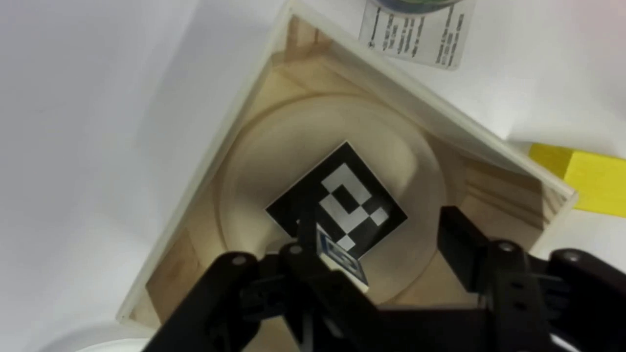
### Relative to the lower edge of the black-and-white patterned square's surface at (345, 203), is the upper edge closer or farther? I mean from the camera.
Closer

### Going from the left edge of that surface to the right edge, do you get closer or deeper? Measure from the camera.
Deeper

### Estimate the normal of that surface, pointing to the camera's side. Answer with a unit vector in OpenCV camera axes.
(0.09, 0.24, -0.97)

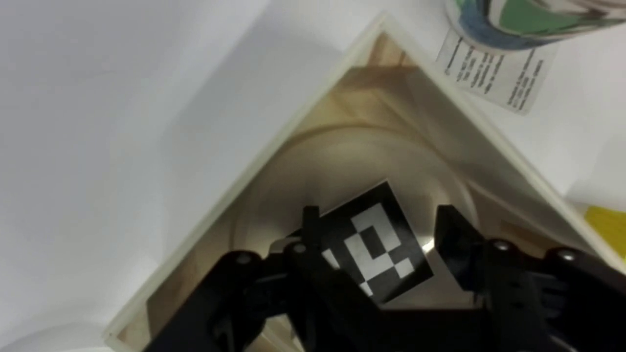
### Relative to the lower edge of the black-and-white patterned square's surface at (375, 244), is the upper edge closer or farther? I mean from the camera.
Closer

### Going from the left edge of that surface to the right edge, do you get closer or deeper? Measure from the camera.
Deeper

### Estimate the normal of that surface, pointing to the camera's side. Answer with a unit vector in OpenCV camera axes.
(0.10, 0.09, -0.99)

